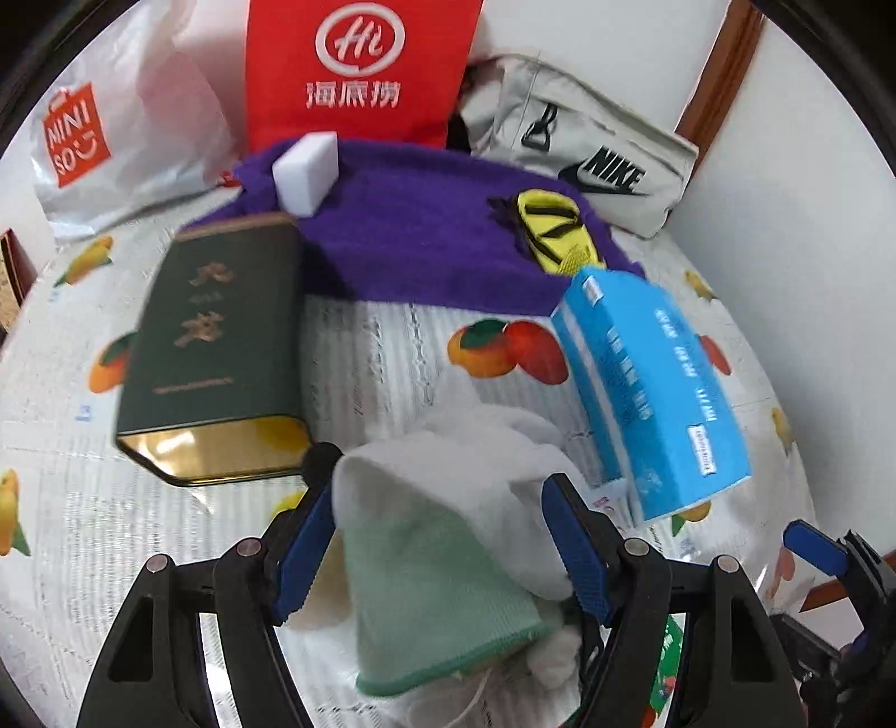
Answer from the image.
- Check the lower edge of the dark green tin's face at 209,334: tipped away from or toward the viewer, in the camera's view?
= Toward
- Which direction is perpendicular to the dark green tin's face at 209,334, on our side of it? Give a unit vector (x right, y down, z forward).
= [0.24, -0.56, -0.79]
